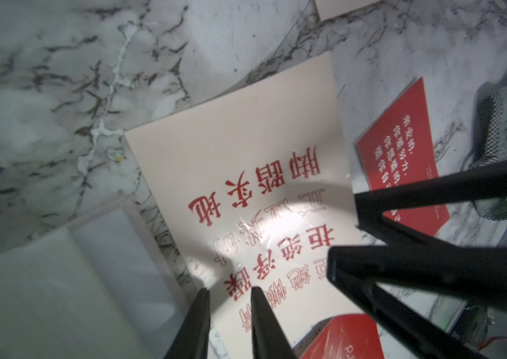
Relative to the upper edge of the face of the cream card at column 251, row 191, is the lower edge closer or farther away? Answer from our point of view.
Farther away
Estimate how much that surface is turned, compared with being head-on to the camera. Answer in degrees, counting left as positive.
-32
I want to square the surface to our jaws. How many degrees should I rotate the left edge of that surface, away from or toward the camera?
Turn it 24 deg away from the camera
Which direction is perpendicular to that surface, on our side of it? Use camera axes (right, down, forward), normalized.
(0.53, 0.09, -0.85)
